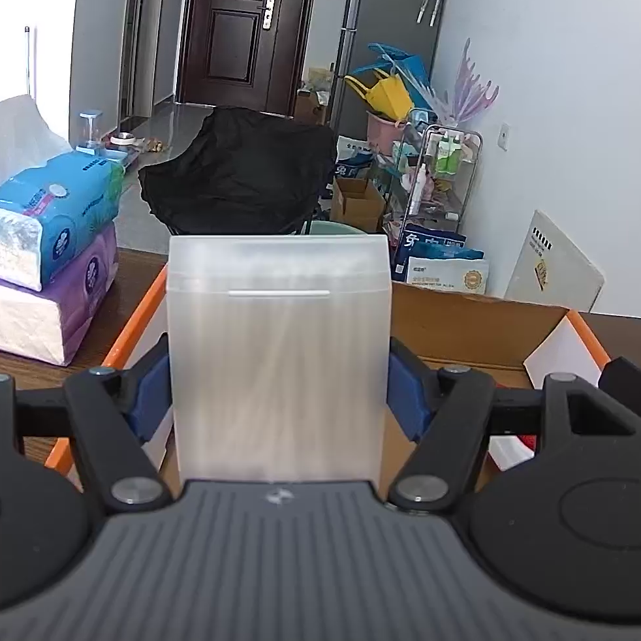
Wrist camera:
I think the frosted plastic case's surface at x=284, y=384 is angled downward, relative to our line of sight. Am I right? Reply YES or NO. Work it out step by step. Normal (right, down, forward): [0.13, 0.08, -0.99]
Result: YES
